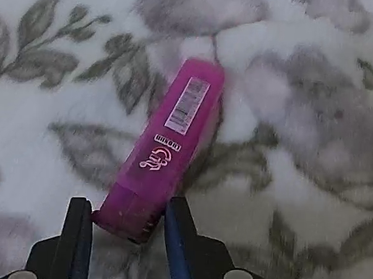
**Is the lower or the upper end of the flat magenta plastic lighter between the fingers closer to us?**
lower

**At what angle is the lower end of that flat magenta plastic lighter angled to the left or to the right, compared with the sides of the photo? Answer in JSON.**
{"direction": "left", "degrees": 29}

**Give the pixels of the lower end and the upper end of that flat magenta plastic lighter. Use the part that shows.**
[117, 236] and [213, 61]

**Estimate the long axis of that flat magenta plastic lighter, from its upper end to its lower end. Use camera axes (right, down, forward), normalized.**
[-0.41, 0.79, -0.45]

